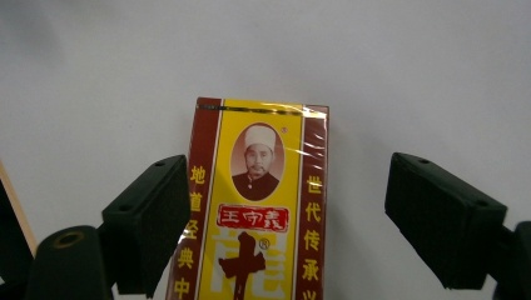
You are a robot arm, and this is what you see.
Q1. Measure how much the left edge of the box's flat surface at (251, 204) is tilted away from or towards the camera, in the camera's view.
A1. Away by 4°

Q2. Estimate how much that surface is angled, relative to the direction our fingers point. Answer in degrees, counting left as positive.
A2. 2

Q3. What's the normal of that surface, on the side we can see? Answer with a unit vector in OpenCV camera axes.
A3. (-0.02, -0.25, -0.97)

